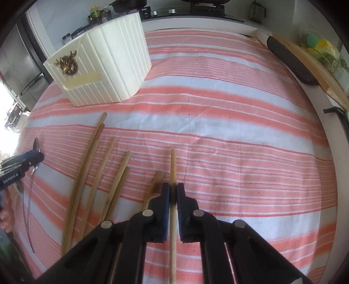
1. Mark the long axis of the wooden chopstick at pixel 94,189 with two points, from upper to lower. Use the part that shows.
115,137 and 80,242
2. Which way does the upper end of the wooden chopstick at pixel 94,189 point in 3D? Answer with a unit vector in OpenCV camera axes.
(0.27, -0.86, 0.44)
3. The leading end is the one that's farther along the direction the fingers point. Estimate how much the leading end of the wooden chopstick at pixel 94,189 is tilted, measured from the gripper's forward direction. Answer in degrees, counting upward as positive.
52
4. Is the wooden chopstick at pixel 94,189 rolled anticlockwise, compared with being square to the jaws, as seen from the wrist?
No.
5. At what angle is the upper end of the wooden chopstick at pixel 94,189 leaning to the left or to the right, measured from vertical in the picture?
Right by 19 degrees.
